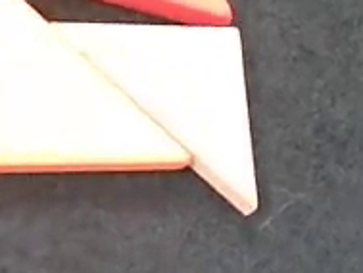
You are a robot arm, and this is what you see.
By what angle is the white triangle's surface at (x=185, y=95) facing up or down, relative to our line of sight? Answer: up by 15 degrees
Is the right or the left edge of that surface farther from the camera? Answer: right
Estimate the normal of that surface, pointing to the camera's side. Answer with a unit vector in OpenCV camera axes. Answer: [0.25, -0.21, -0.94]
